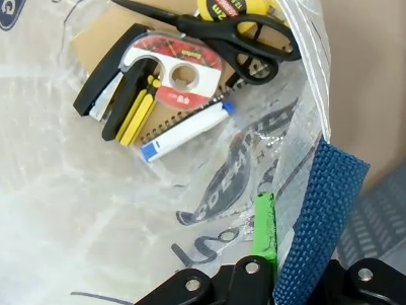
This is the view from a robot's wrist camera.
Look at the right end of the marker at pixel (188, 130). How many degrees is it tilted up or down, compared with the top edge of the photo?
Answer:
Up by 31°.
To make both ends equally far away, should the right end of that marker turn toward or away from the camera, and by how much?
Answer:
Turn it away from the camera by 14°.
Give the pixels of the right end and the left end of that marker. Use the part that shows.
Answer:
(232, 103) and (144, 156)
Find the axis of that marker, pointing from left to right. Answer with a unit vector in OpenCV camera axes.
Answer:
[0.84, -0.49, -0.23]
